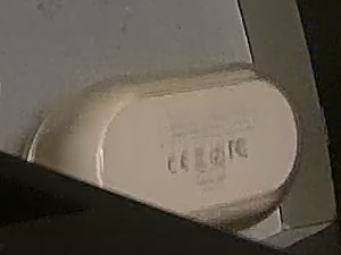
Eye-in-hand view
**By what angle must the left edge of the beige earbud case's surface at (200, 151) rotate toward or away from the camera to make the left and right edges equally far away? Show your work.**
Normal (right, down, forward): x=0.54, y=-0.22, z=-0.81
Result: Turn it away from the camera by 36 degrees

